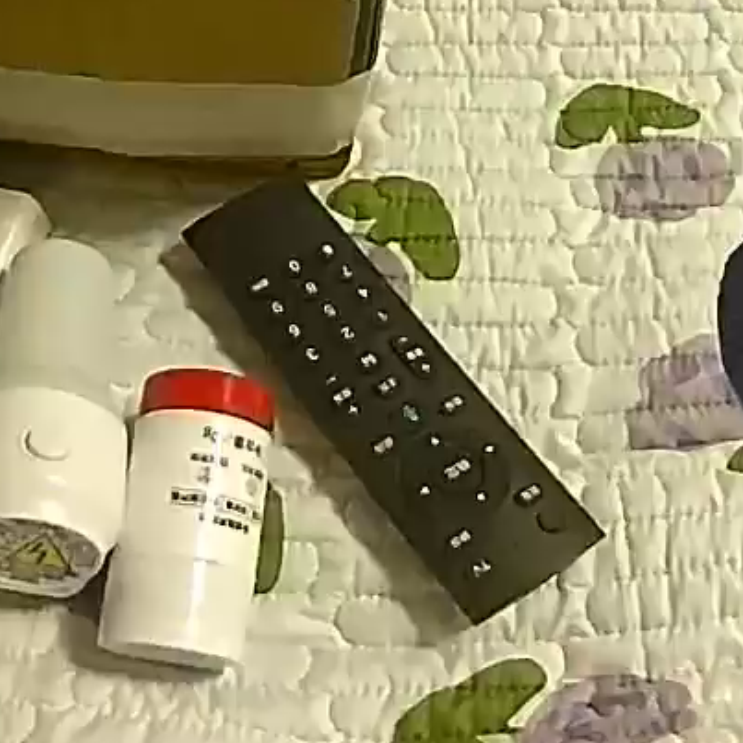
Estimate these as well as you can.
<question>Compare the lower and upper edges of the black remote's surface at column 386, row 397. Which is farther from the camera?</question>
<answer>upper</answer>
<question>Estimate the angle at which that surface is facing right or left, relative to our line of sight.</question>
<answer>3 degrees right</answer>
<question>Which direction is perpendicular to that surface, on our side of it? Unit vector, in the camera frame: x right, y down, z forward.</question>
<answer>(0.03, -0.48, -0.88)</answer>
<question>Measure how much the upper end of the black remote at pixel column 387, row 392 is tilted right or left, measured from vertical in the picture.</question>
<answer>38 degrees left</answer>
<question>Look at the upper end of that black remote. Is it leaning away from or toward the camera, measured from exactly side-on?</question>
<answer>away</answer>
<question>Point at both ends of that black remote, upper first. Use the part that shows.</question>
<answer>column 236, row 192 and column 543, row 586</answer>
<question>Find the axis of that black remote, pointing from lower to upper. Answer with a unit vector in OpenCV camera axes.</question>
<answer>(-0.55, -0.74, 0.39)</answer>
